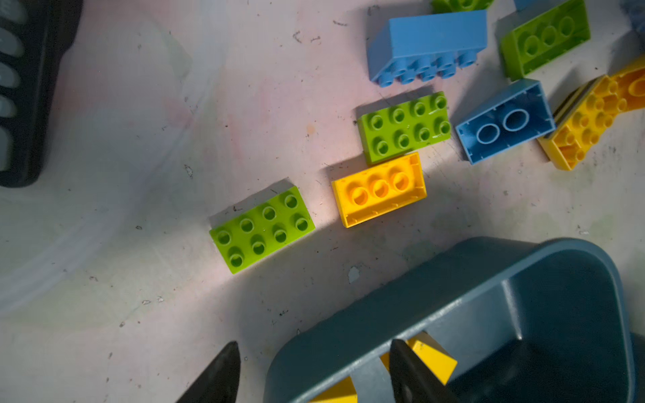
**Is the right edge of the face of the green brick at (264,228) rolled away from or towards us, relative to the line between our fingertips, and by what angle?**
away by 8 deg

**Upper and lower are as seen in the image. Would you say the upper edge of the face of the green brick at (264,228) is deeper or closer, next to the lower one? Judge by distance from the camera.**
closer

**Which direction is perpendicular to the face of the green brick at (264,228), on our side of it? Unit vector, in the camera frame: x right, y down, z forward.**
[0.19, 0.08, -0.98]

